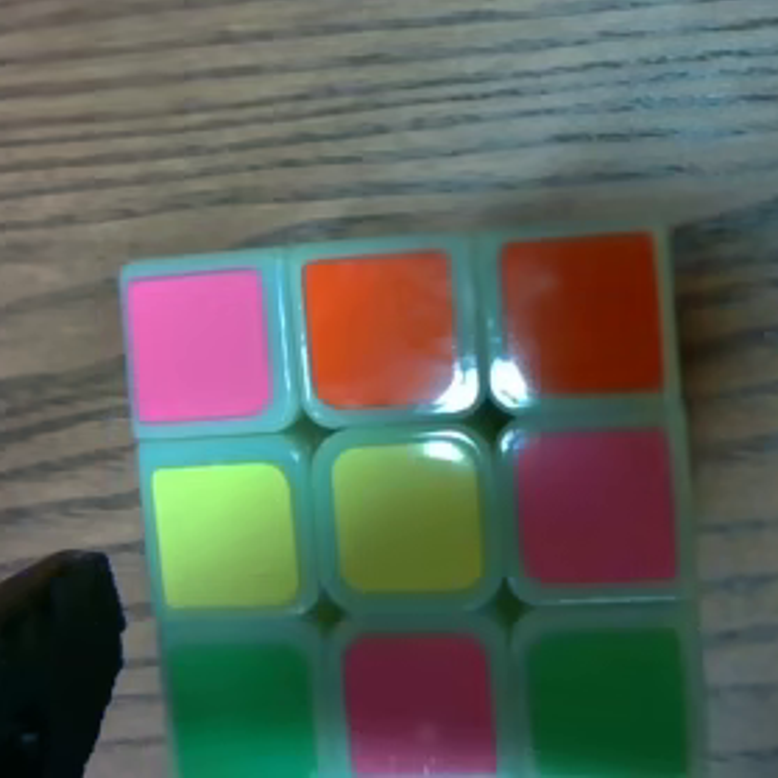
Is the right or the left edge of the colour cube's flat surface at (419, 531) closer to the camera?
Right
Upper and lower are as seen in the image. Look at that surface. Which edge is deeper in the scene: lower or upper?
Lower
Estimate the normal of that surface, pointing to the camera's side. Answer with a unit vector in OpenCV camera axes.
[-0.26, 0.16, -0.95]
